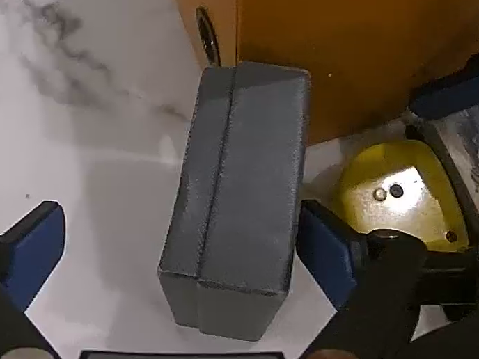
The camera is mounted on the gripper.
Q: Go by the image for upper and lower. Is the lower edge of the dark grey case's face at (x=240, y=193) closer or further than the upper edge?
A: Closer.
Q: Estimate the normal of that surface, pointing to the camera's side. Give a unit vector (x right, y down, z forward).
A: [0.02, -0.44, -0.90]
